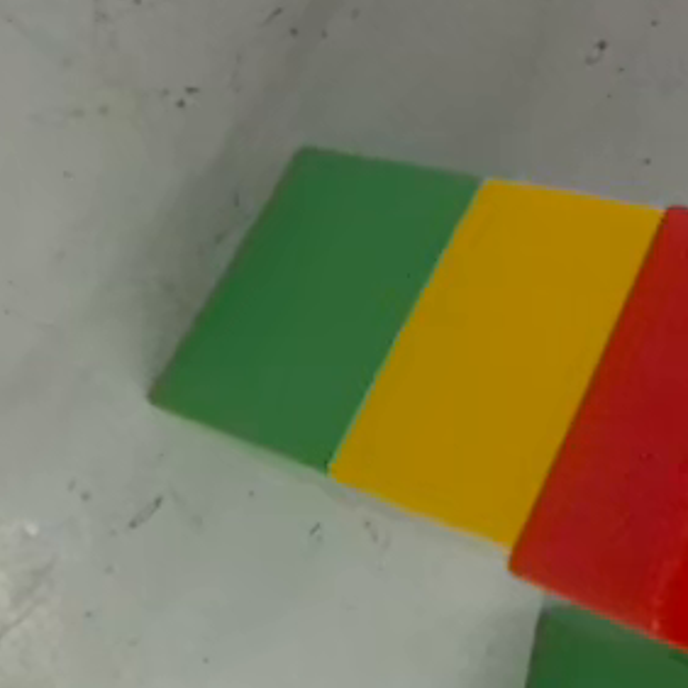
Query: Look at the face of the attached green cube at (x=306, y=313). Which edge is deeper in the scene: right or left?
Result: The left edge
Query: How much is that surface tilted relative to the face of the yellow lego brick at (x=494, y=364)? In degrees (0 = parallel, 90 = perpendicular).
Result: 0°
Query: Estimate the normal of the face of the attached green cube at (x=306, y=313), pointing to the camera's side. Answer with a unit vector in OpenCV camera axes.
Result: x=-0.78, y=-0.39, z=-0.48
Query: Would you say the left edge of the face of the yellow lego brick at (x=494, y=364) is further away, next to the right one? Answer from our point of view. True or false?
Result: True
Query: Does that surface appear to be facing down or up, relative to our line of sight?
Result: Up
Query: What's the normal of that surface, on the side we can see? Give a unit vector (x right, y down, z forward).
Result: x=-0.79, y=-0.39, z=-0.48
